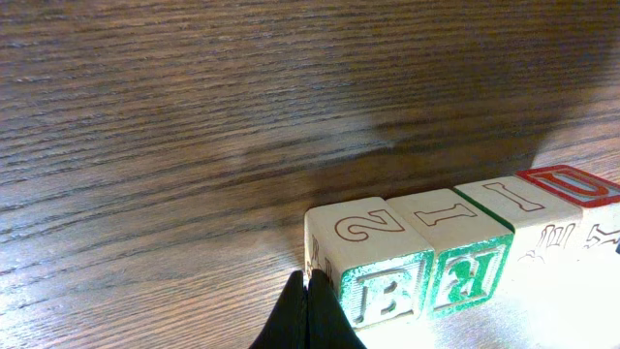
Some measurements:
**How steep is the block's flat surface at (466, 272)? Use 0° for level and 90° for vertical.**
4 degrees

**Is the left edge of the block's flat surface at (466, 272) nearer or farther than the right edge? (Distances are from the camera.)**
nearer

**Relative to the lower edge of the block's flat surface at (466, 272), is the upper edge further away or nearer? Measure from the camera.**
nearer

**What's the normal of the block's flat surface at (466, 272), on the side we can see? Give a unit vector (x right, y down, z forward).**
(0.31, 0.37, -0.88)

